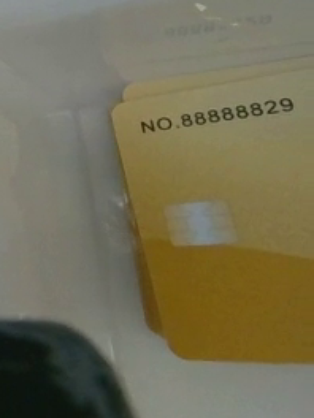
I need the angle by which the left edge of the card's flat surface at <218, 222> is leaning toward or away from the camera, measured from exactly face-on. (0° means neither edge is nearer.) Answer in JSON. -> {"direction": "away", "degrees": 5}
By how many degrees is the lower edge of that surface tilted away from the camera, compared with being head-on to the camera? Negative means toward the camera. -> -1
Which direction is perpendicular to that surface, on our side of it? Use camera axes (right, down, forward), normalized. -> x=-0.15, y=-0.02, z=-0.99
